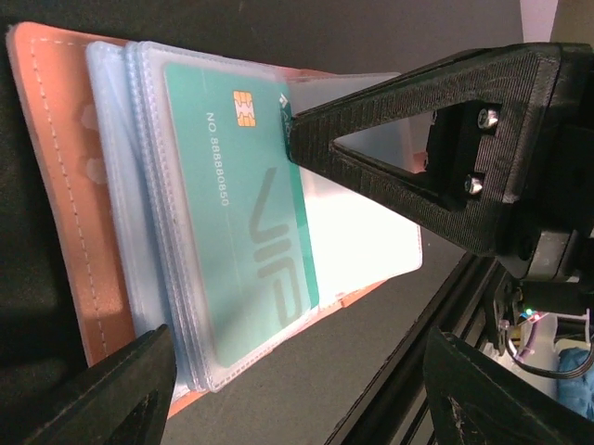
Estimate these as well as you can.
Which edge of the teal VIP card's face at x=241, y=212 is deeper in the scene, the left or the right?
the right edge
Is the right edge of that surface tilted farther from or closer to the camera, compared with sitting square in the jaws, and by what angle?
52° farther from the camera
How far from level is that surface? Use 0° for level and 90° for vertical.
4°
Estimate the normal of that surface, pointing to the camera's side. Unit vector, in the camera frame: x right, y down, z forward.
(0.78, -0.04, -0.63)
